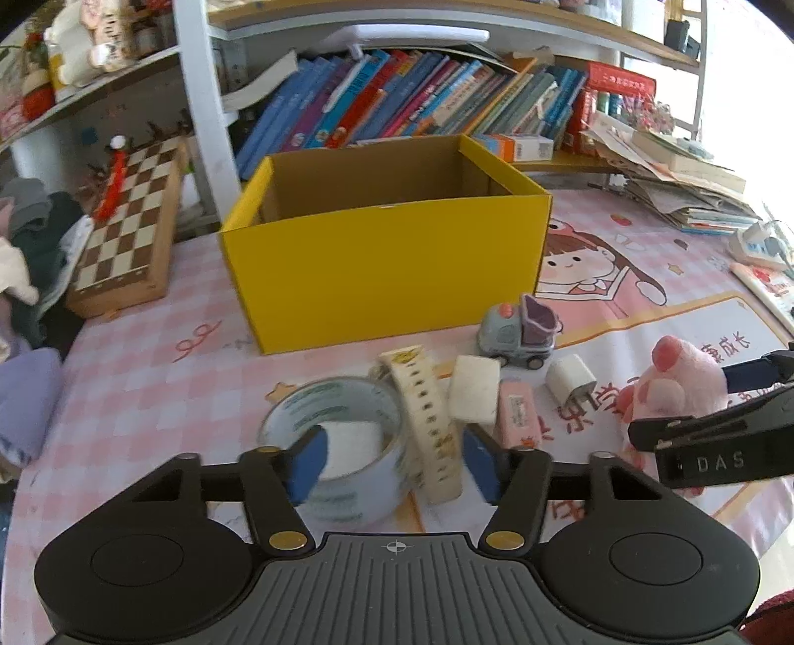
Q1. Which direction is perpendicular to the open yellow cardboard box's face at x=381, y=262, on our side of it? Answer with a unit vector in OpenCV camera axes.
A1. [0.16, 0.65, -0.74]

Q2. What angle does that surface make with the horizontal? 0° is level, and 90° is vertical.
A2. 89 deg.

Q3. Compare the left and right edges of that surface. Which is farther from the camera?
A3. Right.

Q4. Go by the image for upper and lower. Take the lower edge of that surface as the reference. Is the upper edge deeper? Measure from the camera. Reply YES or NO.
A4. NO

